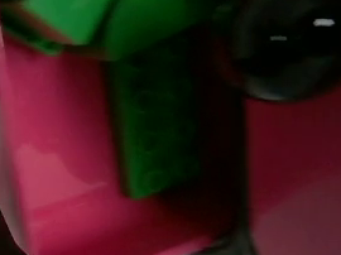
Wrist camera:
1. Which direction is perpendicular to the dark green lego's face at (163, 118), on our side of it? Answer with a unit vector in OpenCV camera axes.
x=0.53, y=0.28, z=-0.80
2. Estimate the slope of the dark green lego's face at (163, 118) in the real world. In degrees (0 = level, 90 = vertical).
8 deg
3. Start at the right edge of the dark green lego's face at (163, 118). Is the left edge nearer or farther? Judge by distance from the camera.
nearer
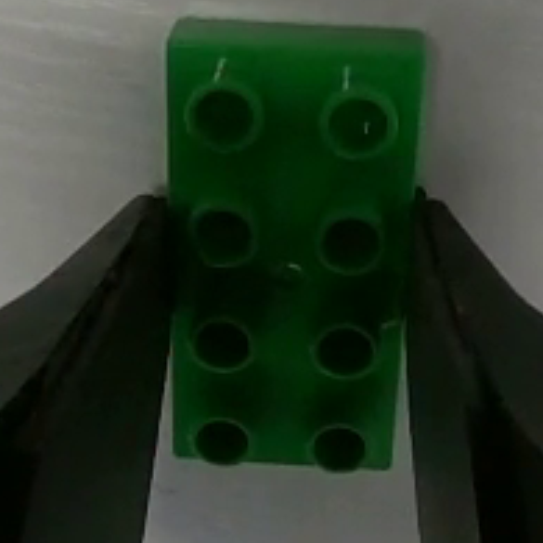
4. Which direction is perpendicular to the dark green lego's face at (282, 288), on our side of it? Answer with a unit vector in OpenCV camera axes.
x=-0.06, y=0.49, z=-0.87
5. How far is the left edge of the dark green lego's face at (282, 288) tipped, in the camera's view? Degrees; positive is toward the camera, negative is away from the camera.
-4
